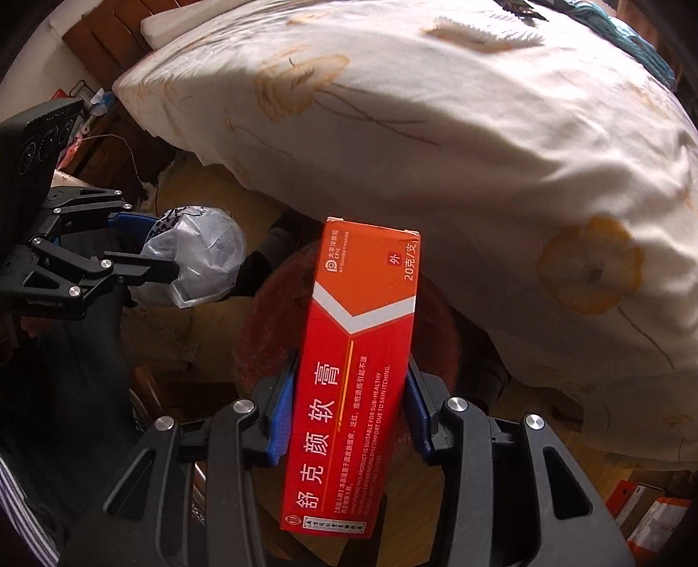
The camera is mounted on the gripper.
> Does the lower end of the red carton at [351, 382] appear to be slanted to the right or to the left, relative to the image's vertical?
to the left
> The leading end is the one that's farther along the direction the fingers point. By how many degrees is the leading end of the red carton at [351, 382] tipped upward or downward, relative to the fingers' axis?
63 deg upward
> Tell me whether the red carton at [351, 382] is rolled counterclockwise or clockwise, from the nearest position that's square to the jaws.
clockwise
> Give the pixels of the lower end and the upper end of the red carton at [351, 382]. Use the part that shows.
[325, 537] and [372, 223]
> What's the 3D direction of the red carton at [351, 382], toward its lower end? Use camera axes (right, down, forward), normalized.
x=-0.14, y=0.96, z=-0.23
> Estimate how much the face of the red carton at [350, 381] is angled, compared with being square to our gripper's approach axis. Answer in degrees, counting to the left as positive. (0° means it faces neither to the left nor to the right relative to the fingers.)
-1
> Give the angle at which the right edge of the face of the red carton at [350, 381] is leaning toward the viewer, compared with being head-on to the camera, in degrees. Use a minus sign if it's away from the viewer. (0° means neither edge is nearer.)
-3
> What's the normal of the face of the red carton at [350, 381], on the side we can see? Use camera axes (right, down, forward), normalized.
x=0.04, y=-0.23, z=-0.97
